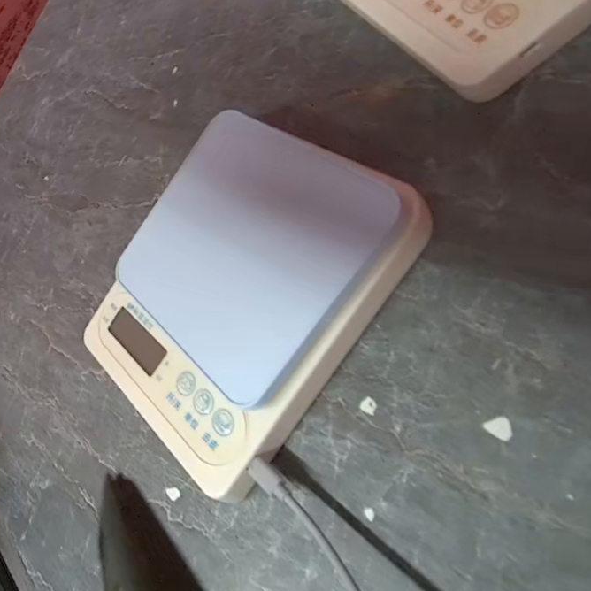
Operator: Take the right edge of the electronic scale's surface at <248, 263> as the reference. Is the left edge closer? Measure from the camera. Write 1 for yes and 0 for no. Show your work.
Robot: Normal (right, down, forward): [-0.43, -0.27, -0.86]
Result: 0
